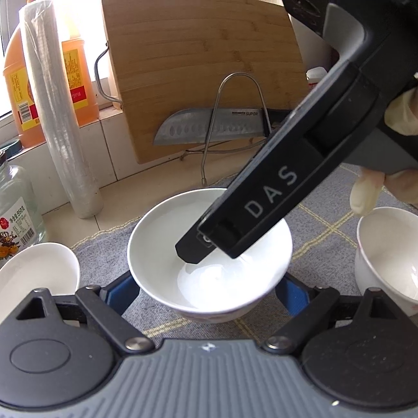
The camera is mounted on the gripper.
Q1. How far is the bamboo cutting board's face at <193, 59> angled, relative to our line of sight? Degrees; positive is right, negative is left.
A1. 27

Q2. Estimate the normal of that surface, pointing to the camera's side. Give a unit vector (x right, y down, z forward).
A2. (0.48, 0.20, -0.86)

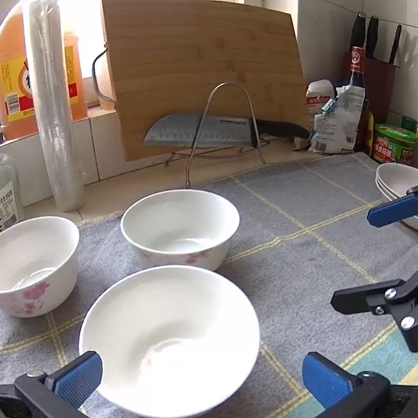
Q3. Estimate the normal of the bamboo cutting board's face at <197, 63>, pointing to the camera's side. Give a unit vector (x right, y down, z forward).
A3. (0.51, 0.13, -0.85)

